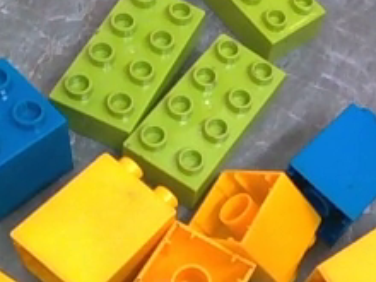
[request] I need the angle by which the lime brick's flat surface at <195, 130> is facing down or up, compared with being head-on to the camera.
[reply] 27 deg up
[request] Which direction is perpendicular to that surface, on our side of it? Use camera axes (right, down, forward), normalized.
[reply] x=0.07, y=-0.44, z=-0.90
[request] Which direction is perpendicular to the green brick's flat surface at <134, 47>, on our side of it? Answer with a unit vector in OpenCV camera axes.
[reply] x=0.09, y=-0.44, z=-0.90
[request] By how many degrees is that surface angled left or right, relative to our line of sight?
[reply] 2 deg right
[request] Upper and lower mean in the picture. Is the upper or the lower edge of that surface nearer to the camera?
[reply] lower
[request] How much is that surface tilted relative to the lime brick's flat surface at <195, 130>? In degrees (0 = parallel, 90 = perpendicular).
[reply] 1 deg
